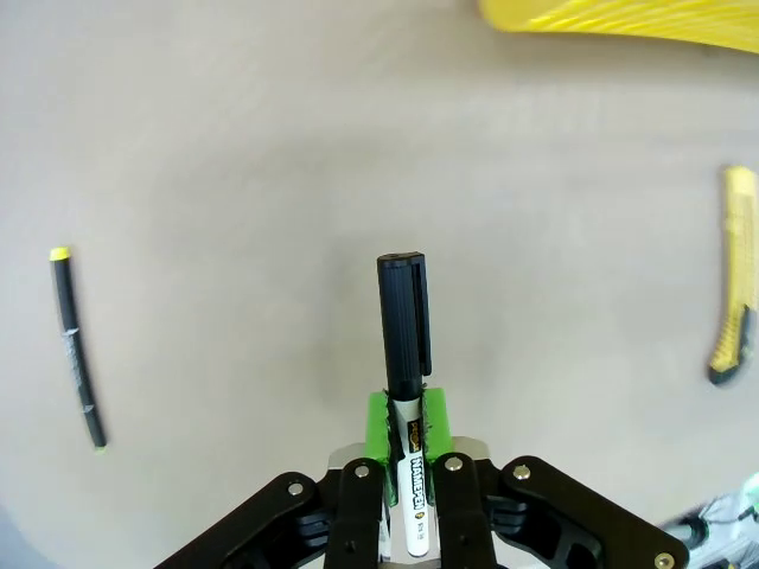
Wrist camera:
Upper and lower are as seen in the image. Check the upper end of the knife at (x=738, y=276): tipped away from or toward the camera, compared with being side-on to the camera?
toward
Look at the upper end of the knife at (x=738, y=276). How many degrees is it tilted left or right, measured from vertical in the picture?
right by 2°
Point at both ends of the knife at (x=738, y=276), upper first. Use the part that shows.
(x=733, y=166) and (x=727, y=386)
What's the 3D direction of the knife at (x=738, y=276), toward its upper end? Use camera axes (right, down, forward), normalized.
x=-0.21, y=-0.95, z=-0.24
